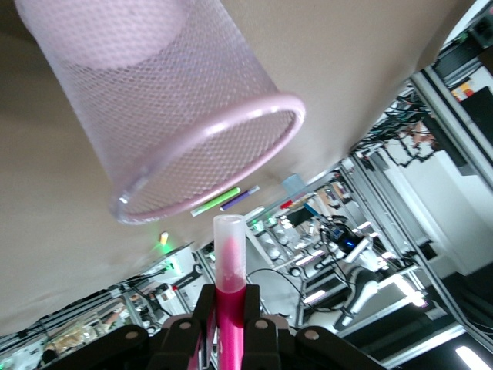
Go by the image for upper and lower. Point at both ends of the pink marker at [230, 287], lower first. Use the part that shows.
[229, 369] and [230, 215]
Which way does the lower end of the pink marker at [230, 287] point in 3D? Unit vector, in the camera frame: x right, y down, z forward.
x=-0.01, y=1.00, z=-0.03
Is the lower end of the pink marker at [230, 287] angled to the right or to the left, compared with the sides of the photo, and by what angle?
0 degrees
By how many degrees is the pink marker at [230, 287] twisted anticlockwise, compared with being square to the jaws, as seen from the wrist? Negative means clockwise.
-2
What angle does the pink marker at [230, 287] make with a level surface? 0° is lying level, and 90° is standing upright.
58 degrees
